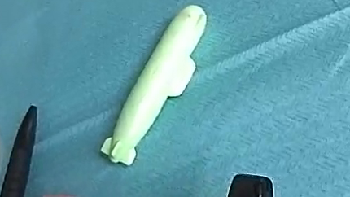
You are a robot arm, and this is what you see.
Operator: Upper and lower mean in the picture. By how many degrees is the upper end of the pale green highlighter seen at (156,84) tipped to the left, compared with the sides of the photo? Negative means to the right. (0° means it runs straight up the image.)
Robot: -30
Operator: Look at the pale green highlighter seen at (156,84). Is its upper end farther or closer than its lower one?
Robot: farther
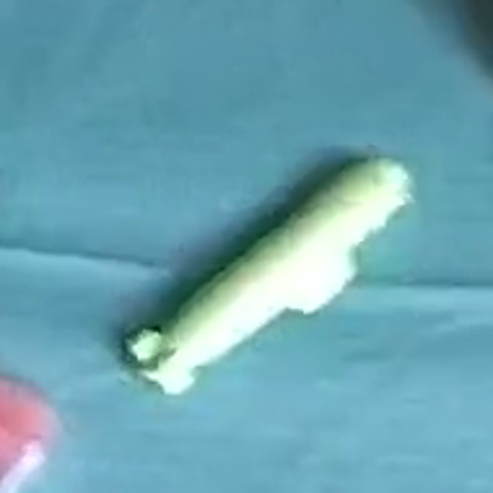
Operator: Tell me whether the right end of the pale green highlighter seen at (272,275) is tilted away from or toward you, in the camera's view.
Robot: away
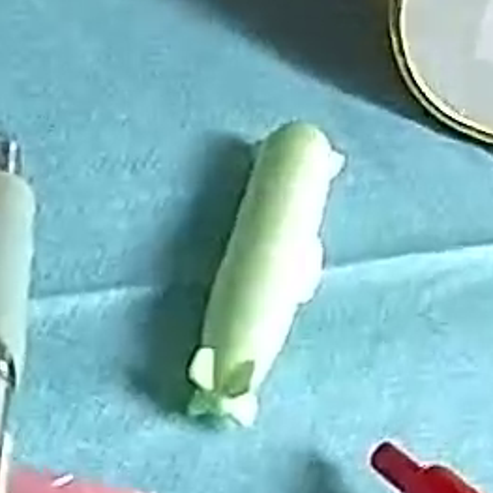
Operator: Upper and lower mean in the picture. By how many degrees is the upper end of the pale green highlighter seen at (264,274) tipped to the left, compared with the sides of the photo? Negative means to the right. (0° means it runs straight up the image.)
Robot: -18
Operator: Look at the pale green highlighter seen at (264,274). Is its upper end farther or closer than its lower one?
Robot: farther
